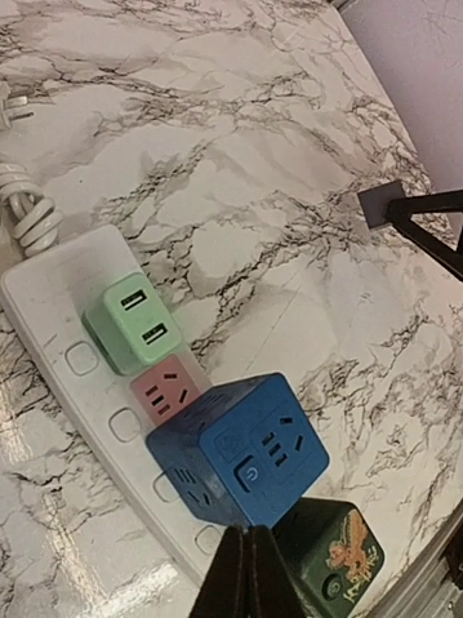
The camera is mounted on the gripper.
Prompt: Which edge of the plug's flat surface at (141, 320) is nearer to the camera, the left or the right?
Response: Left.

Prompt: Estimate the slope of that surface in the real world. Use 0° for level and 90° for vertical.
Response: 2 degrees.

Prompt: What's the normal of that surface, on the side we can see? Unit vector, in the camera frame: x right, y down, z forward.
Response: x=0.51, y=-0.22, z=-0.83

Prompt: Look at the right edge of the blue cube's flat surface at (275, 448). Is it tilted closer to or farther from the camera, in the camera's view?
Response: Farther.

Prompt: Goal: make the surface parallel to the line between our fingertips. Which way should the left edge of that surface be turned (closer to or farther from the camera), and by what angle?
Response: Turn it 36 degrees farther from the camera.

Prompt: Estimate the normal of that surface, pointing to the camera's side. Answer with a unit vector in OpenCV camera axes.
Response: x=0.55, y=-0.27, z=-0.79

